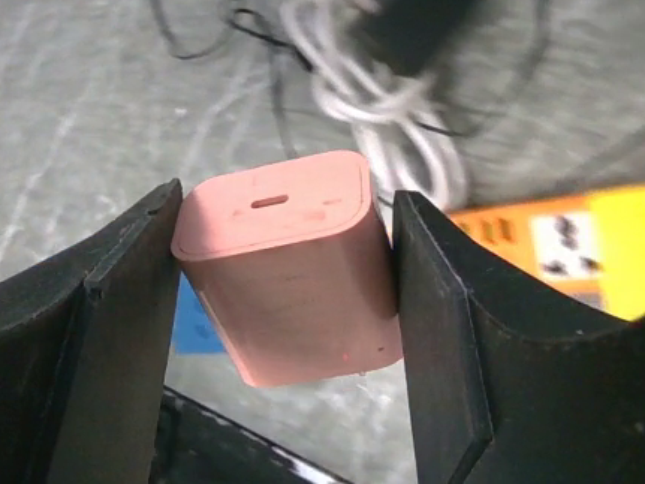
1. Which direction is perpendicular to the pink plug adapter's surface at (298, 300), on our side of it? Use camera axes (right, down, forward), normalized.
x=0.00, y=0.74, z=-0.67
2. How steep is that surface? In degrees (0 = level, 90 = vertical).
47 degrees
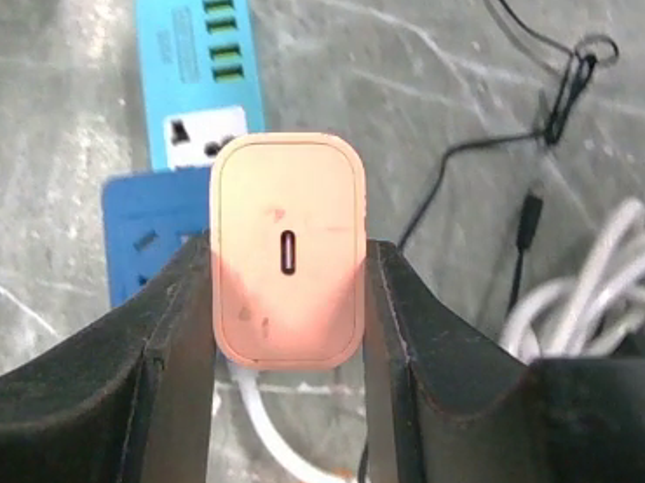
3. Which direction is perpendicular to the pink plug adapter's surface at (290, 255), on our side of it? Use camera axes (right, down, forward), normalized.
x=0.00, y=0.15, z=-0.99
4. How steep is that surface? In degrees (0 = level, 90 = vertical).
16 degrees
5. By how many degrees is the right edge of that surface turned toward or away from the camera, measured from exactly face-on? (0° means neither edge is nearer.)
3 degrees toward
